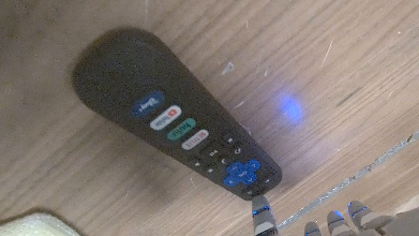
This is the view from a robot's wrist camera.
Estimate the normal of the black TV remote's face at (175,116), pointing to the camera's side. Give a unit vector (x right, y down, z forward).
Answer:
(0.18, 0.55, -0.81)
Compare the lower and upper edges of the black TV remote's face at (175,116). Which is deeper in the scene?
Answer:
Lower.
